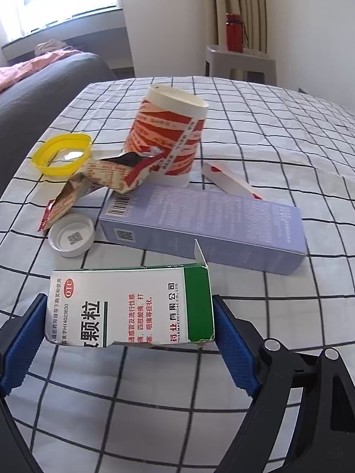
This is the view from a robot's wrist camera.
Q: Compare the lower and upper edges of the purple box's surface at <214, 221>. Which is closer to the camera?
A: The lower edge
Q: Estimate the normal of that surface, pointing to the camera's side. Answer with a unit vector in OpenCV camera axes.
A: [0.00, -0.57, -0.82]
